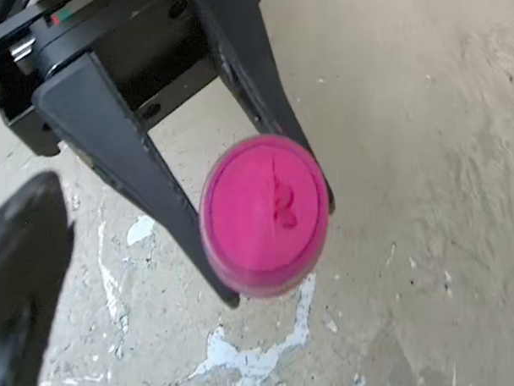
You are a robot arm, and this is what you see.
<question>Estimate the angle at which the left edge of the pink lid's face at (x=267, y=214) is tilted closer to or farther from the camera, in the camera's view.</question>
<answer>2 degrees farther</answer>
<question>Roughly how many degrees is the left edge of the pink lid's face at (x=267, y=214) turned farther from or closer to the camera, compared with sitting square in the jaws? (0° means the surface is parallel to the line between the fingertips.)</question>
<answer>2 degrees closer</answer>
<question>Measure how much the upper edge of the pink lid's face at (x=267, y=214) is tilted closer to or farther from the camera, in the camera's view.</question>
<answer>11 degrees farther</answer>
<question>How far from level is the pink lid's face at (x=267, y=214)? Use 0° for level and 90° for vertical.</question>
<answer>8 degrees</answer>
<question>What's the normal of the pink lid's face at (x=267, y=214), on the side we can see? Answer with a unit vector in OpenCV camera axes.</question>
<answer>x=-0.04, y=-0.21, z=-0.98</answer>
